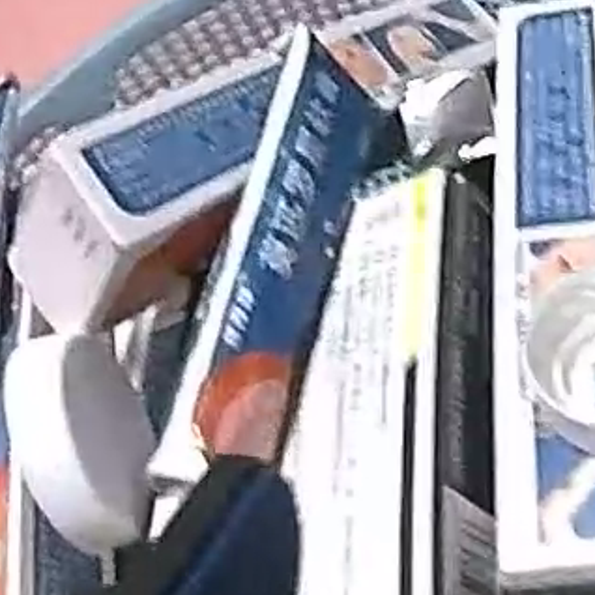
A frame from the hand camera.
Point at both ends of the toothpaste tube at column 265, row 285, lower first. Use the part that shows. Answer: column 190, row 523 and column 353, row 50
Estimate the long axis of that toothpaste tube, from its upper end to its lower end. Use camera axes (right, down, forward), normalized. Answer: [-0.29, 0.85, -0.44]
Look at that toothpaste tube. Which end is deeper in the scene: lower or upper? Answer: upper
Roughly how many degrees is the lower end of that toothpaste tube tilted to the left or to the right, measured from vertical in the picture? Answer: left by 19 degrees
